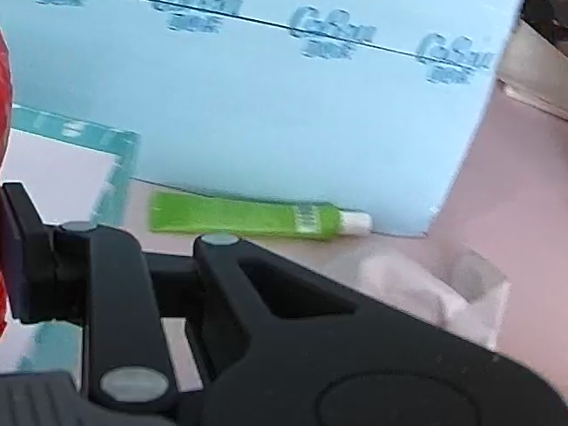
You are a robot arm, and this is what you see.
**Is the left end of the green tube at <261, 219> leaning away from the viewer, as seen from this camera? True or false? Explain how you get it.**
Ends: left <149, 210>; right <371, 224>
Axis, right to left (right, down, forward): [-0.97, -0.08, -0.21]
Result: false

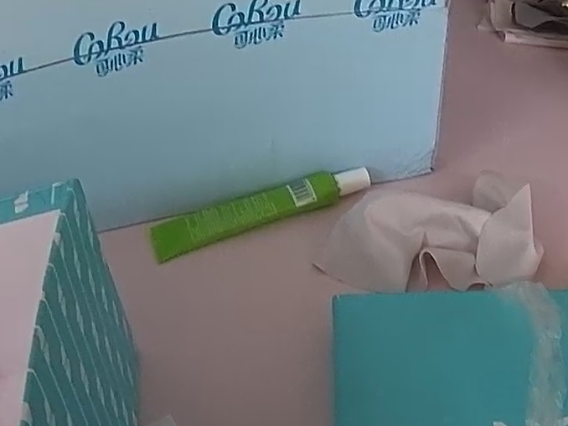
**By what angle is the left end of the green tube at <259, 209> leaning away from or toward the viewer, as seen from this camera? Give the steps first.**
Ends: left <152, 249>; right <369, 174>
Axis, right to left (right, down, forward): [-0.94, 0.31, -0.13]
Result: 6 deg toward

